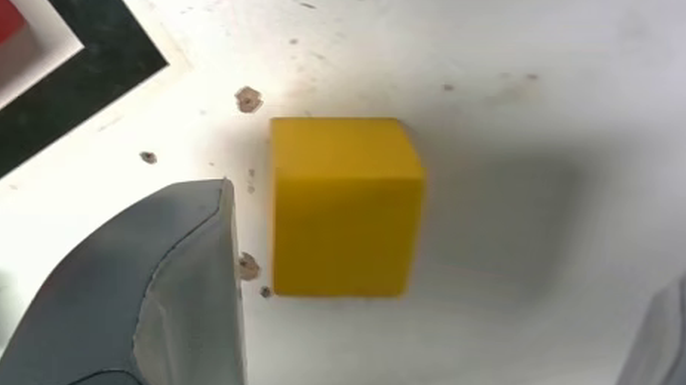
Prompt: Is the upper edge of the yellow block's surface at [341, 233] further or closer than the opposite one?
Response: Closer

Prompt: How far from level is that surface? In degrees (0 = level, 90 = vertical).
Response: 2 degrees

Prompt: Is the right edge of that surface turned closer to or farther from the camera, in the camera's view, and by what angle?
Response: 10 degrees farther from the camera

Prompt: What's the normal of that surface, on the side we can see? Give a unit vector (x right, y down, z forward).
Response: x=0.15, y=0.47, z=-0.87

